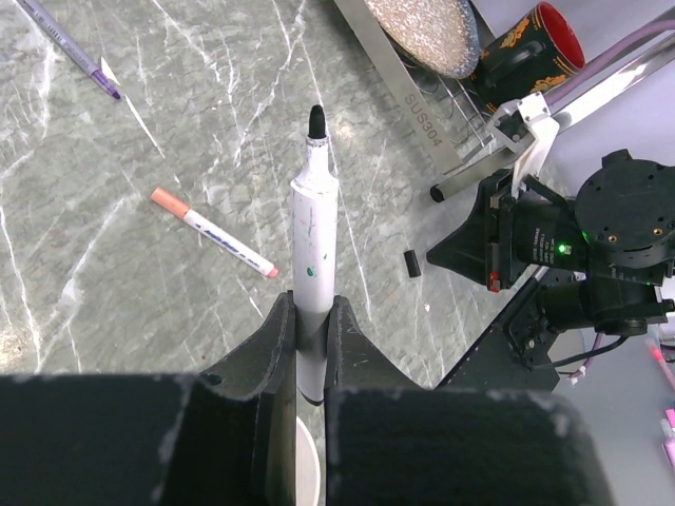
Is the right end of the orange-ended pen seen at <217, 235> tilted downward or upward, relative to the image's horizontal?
down
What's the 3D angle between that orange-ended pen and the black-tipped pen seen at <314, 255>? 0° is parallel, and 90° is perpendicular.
52°
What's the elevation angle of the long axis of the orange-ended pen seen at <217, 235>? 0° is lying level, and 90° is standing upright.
1°
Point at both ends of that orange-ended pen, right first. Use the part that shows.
<276, 275> and <153, 191>
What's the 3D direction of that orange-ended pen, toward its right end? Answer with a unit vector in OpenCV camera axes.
[0.76, 0.56, 0.32]
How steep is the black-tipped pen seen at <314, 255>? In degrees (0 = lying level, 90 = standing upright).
43°
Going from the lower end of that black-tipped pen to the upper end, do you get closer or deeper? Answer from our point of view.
closer
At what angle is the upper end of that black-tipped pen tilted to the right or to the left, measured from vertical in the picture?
right by 1°
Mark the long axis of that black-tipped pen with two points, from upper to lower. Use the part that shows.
<317, 105> and <311, 404>
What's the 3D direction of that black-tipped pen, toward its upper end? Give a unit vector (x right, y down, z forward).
[0.05, -0.84, -0.54]
